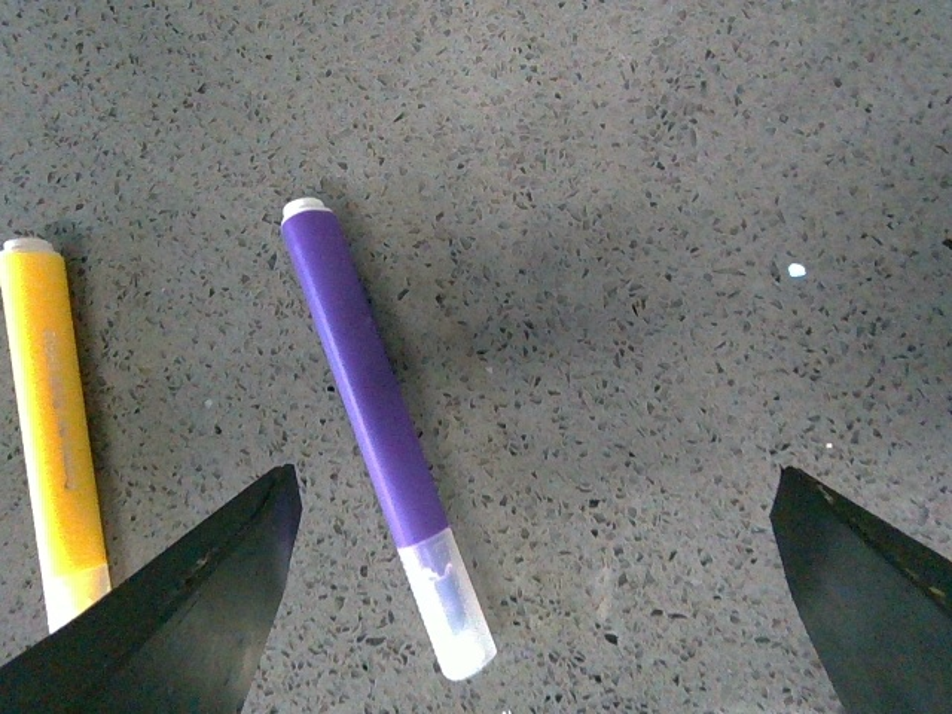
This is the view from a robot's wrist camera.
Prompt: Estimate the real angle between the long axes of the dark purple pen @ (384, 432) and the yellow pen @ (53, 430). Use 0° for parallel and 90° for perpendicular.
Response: 9°

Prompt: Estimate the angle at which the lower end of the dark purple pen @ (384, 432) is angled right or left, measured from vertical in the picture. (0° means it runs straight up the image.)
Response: 21° right

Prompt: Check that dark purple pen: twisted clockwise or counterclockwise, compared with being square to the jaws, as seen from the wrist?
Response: counterclockwise

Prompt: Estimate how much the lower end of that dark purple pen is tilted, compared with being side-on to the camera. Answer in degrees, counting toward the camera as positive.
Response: 3

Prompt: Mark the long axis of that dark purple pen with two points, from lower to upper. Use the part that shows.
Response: (476, 673) and (296, 199)

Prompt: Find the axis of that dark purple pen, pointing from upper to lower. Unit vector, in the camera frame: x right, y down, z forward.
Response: [0.37, 0.92, -0.10]

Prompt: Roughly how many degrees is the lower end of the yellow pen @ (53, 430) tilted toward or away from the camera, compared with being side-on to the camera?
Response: 7° toward the camera

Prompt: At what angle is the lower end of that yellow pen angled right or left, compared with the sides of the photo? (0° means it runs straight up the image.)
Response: 8° right

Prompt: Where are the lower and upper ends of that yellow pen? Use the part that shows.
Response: (80, 623) and (26, 238)

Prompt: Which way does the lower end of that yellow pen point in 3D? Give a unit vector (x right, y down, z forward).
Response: [0.21, 0.97, -0.12]

